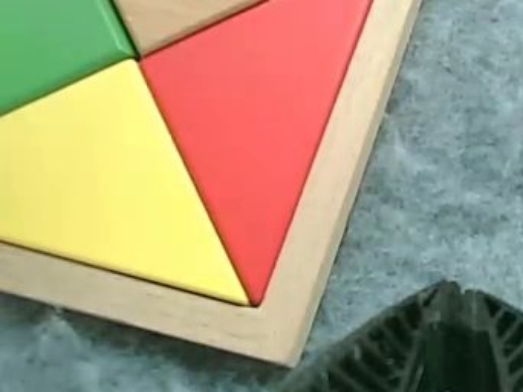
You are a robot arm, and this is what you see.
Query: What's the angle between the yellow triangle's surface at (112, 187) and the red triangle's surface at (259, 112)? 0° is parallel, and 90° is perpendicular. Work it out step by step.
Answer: Normal (right, down, forward): (-0.28, -0.31, -0.91)
Other normal: (-0.26, -0.32, -0.91)
Result: 1 degree
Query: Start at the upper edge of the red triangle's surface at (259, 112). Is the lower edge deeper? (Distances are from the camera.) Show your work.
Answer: Normal (right, down, forward): (-0.26, -0.32, -0.91)
Result: no
